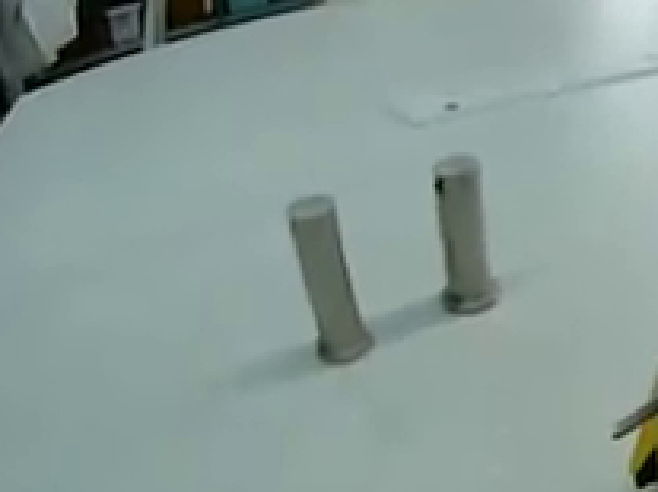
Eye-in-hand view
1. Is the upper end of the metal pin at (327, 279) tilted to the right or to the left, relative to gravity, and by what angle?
0°
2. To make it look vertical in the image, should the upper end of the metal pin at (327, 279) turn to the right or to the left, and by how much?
turn it to the right by 15°
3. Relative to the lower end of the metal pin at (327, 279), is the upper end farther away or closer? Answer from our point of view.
closer
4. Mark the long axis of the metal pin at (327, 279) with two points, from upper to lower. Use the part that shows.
(307, 197) and (350, 360)
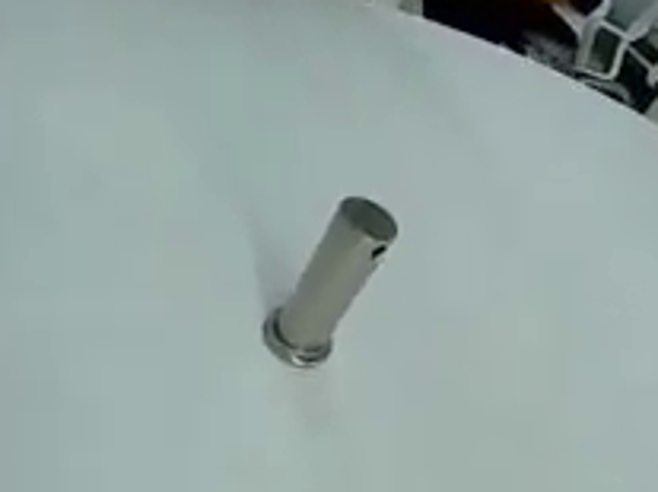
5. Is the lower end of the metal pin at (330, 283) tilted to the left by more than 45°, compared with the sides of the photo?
no
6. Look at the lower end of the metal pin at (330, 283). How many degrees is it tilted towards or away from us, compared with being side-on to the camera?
away from us by 40°
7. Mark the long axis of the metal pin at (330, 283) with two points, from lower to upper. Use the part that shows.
(282, 360) and (377, 206)
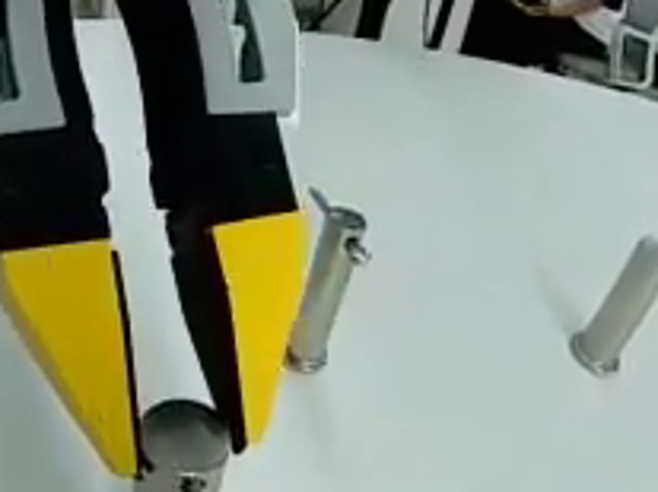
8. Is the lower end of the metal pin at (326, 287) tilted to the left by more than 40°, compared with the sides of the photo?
no
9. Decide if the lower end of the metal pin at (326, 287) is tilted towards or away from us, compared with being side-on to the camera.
away from us
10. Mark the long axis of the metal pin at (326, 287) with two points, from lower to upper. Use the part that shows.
(298, 371) and (353, 202)
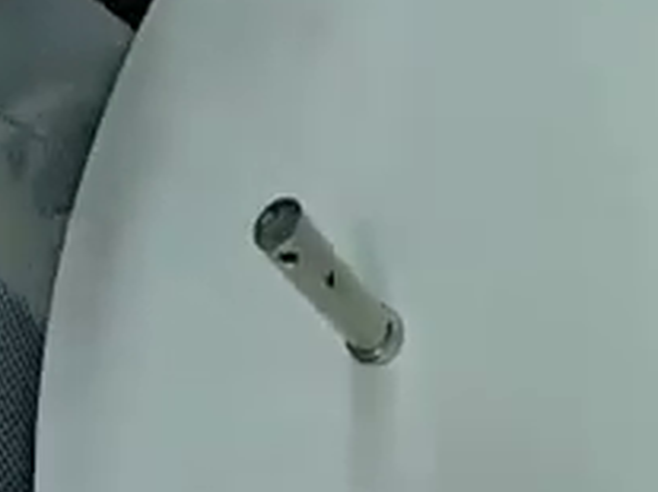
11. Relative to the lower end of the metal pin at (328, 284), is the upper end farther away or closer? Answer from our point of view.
closer
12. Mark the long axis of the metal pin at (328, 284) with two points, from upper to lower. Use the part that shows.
(264, 211) and (395, 354)
